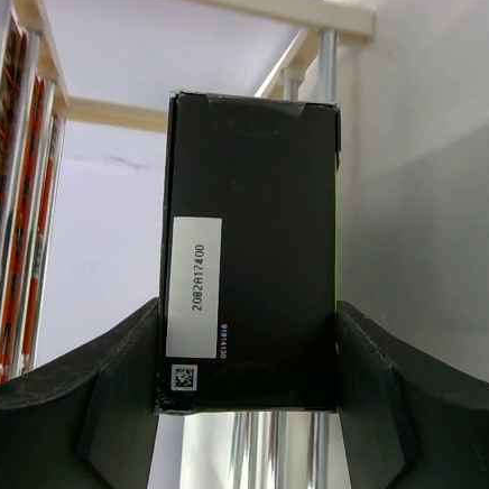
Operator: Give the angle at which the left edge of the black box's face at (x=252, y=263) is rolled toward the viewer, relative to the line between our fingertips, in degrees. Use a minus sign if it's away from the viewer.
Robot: 5
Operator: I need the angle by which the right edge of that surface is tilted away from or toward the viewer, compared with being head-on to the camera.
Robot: 5° away
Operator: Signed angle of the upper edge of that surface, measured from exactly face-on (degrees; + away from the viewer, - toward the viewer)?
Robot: 6
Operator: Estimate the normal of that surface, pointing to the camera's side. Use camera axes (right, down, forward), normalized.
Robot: [0.07, -0.15, -0.99]
